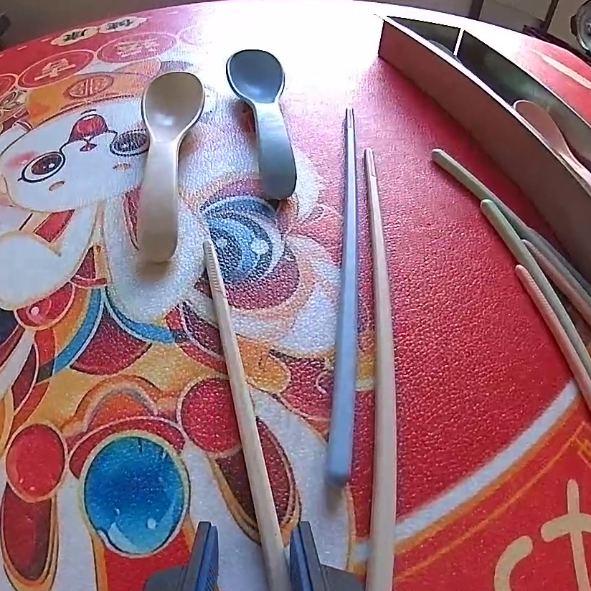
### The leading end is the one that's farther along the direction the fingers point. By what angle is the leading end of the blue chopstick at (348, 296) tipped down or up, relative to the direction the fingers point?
54 degrees up.

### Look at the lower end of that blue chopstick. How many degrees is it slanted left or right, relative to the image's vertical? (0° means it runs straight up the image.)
2 degrees left.

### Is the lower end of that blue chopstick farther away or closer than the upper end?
Closer.

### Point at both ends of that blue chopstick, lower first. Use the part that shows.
(335, 485) and (349, 108)

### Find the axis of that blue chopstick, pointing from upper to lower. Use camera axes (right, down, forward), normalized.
[-0.10, 0.78, -0.62]

